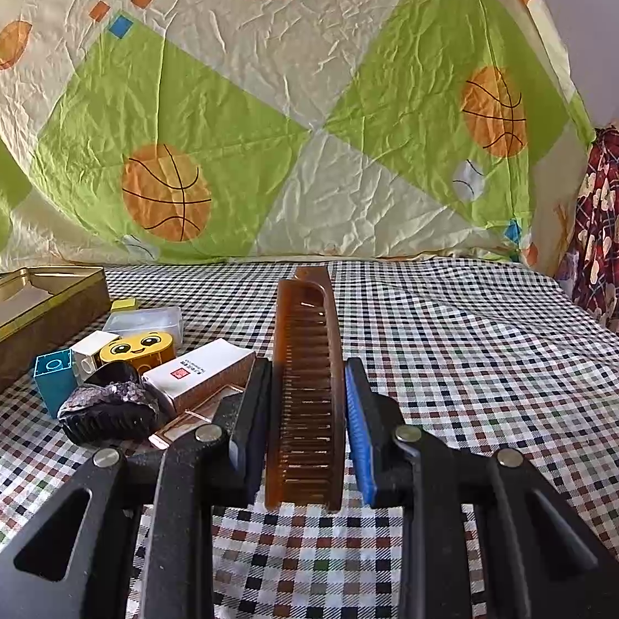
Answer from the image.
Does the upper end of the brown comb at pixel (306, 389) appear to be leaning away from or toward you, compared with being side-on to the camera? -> Away.
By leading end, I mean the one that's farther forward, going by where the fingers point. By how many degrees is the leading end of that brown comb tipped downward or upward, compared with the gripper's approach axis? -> 35° up.
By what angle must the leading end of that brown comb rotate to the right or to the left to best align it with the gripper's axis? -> 0°.
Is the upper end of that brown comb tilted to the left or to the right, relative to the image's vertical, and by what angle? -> 0°.
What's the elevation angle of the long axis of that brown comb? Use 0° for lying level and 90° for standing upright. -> 31°.
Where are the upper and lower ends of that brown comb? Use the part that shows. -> (305, 266) and (307, 511)
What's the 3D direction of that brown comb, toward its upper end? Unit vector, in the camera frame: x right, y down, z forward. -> (-0.01, -0.82, 0.57)
